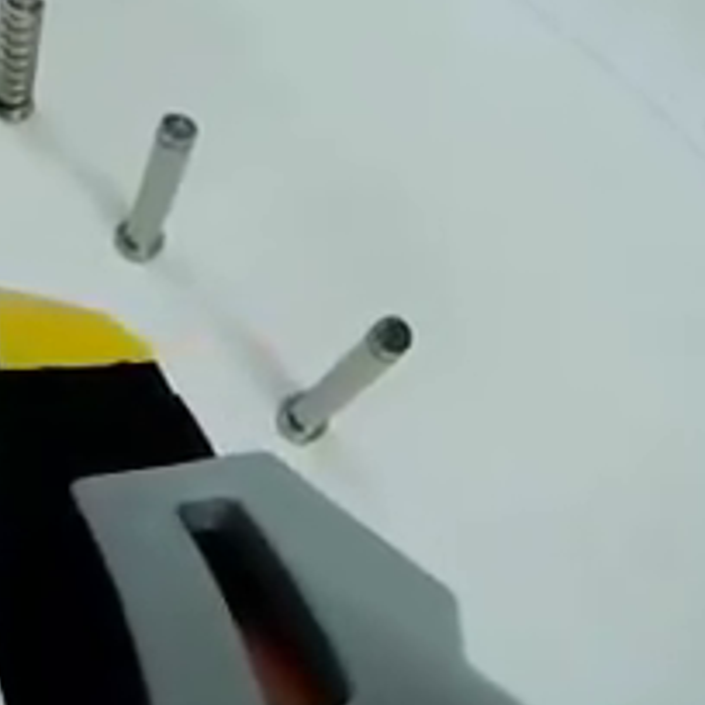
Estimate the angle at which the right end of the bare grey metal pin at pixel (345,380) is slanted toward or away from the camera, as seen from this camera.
56 degrees toward the camera.
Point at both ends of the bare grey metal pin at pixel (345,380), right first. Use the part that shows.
(404,321) and (283,436)
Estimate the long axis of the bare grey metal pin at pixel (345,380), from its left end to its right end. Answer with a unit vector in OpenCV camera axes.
x=0.42, y=-0.42, z=-0.81
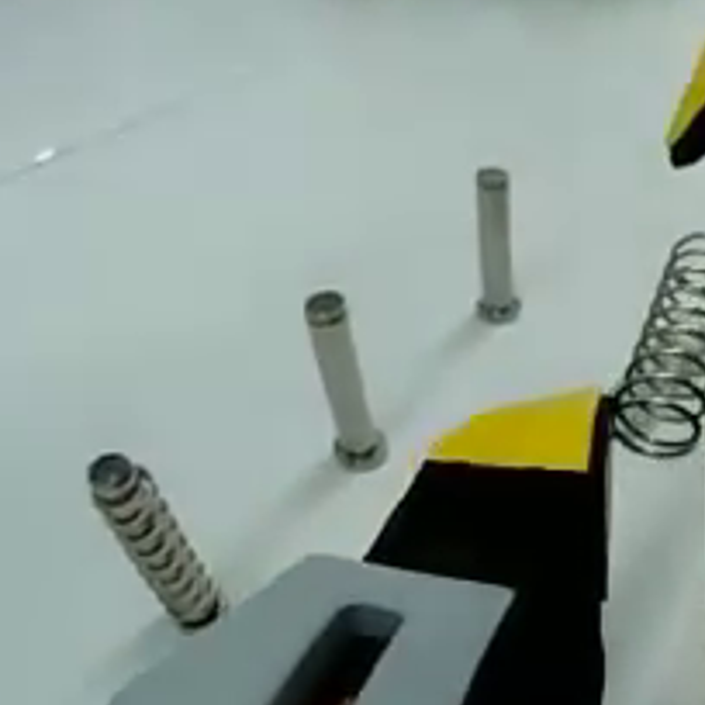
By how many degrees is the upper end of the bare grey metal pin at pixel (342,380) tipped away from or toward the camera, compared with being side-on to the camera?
44 degrees toward the camera.
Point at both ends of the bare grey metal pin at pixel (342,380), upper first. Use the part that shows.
(322,291) and (367,469)
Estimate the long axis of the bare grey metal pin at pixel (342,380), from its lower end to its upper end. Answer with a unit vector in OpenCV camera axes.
x=-0.14, y=-0.74, z=-0.65
